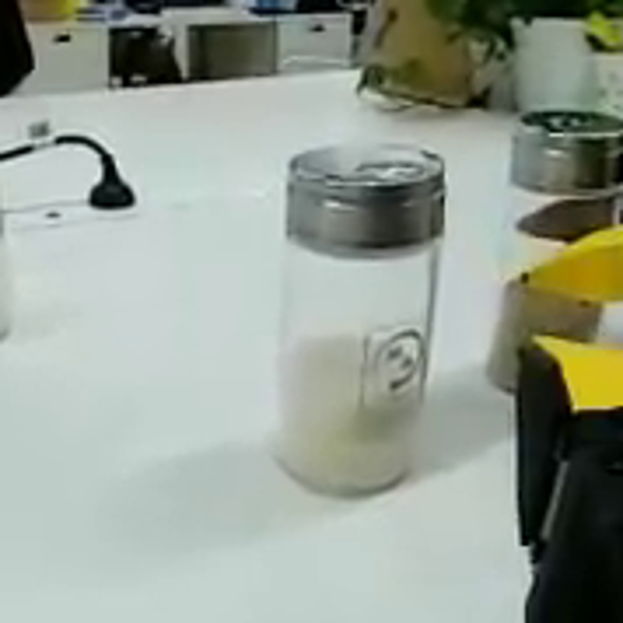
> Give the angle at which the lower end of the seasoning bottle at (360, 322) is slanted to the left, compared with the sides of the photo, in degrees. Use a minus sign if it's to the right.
5
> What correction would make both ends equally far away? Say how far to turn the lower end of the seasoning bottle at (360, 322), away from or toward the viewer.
turn it toward the viewer by 27 degrees
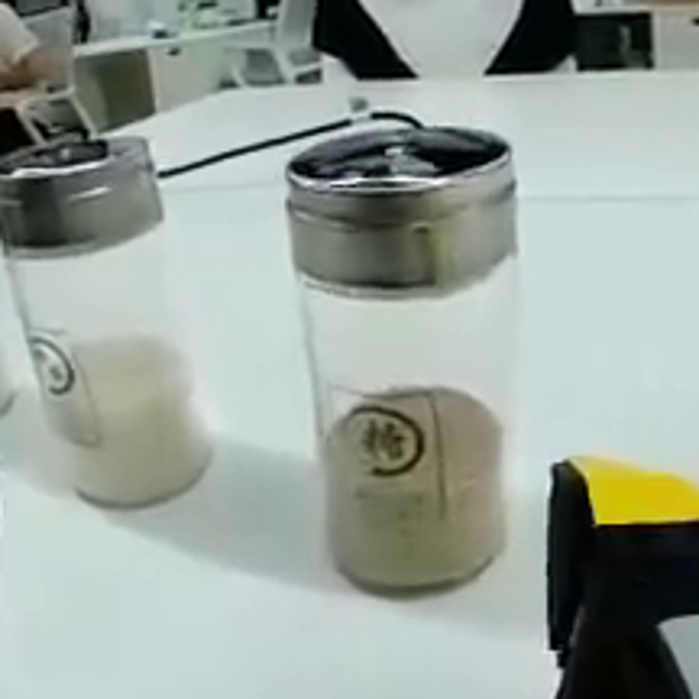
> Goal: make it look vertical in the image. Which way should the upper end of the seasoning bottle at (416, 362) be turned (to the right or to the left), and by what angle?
0 degrees
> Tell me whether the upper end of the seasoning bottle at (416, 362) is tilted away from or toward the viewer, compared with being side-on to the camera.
toward
